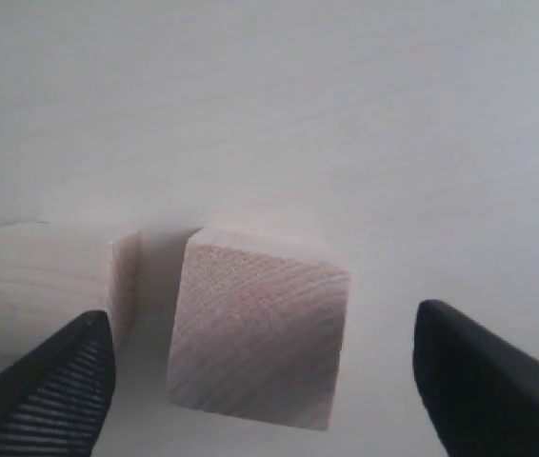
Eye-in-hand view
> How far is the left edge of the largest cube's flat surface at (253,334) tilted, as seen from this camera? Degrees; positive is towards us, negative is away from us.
1
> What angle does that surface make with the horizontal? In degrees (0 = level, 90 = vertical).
2°.
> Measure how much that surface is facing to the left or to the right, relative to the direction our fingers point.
0°.
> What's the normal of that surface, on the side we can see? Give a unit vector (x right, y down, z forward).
(0.05, 0.05, -1.00)
